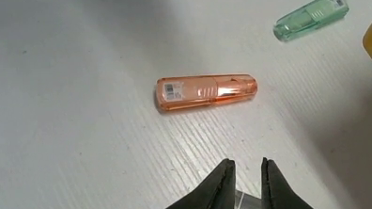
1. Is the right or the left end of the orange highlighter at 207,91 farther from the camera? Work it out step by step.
Ends: right 257,85; left 156,97
Axis, left to right (right, down, forward): x=0.97, y=-0.13, z=0.19
Result: right
